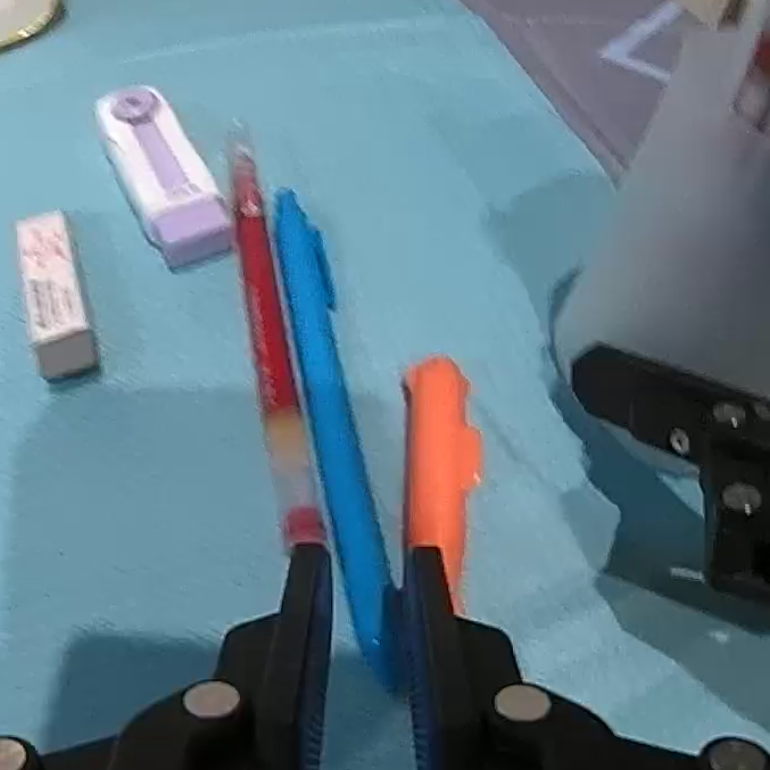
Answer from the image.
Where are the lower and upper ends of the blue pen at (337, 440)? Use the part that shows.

(391, 690) and (287, 189)

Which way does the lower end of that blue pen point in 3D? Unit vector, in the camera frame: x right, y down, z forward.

(0.21, 0.85, -0.48)

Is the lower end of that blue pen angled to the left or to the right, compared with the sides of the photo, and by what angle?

To the right by 12 degrees

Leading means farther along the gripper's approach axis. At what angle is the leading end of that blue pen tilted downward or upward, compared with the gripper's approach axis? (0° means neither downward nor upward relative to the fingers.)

Upward by 45 degrees

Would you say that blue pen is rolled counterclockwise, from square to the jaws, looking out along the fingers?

Yes

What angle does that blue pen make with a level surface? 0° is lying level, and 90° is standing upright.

1 degree

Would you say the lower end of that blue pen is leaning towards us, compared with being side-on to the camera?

Yes

